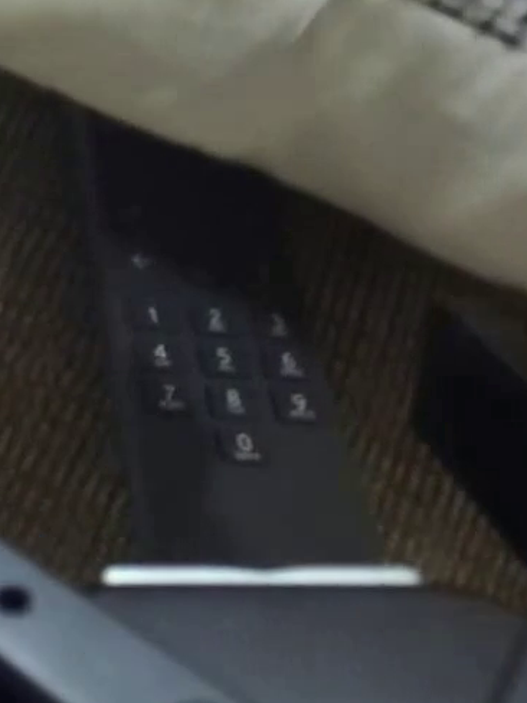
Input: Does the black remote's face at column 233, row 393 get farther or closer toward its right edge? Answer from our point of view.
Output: farther
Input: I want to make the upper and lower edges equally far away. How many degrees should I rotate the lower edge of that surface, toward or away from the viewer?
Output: turn it 32° away from the viewer
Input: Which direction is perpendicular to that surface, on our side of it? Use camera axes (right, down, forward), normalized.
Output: [0.32, -0.53, -0.78]
